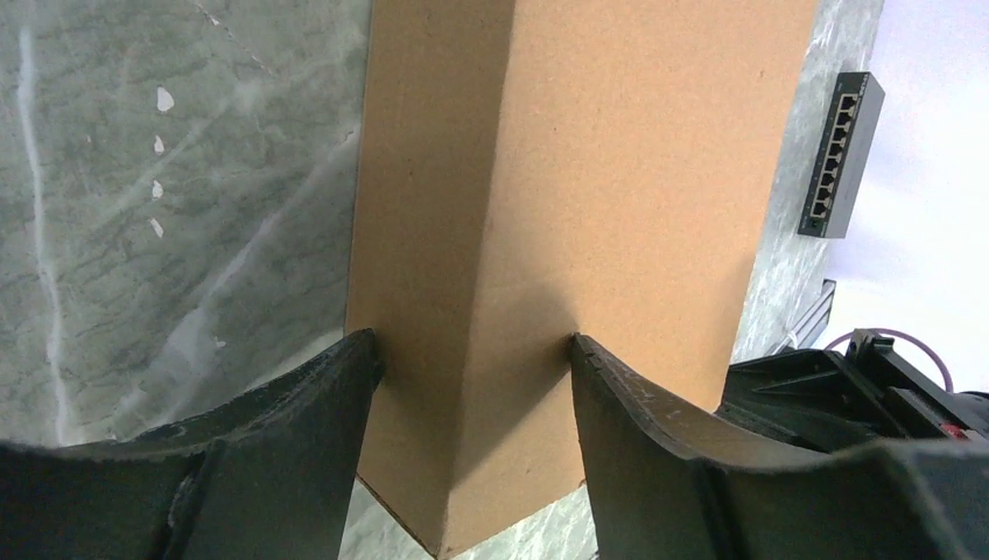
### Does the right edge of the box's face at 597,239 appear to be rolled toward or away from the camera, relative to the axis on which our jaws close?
away

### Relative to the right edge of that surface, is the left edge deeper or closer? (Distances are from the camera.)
closer

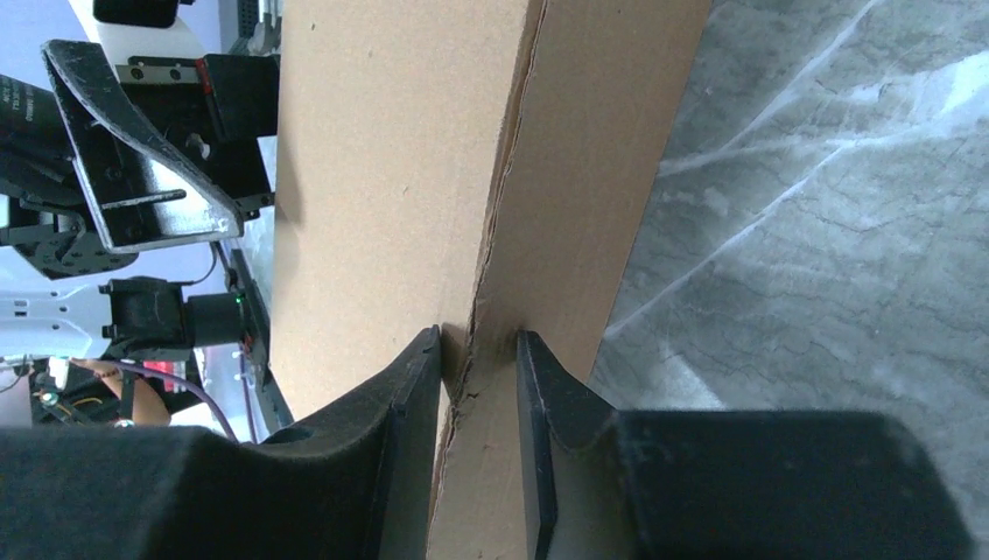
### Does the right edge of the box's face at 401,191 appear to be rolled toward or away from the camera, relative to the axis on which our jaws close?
toward

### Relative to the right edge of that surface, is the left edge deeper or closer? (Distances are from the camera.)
deeper

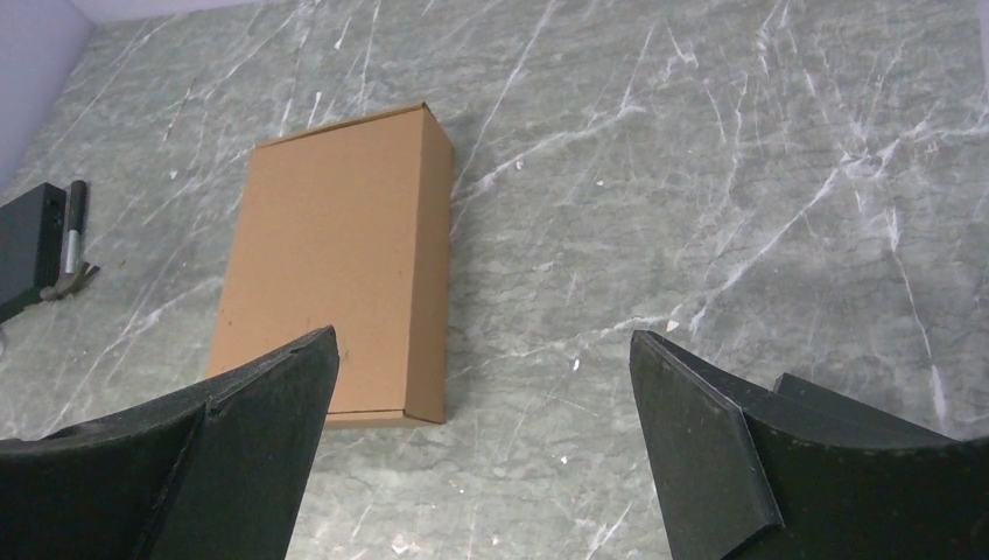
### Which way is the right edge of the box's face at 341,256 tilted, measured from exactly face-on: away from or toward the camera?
toward

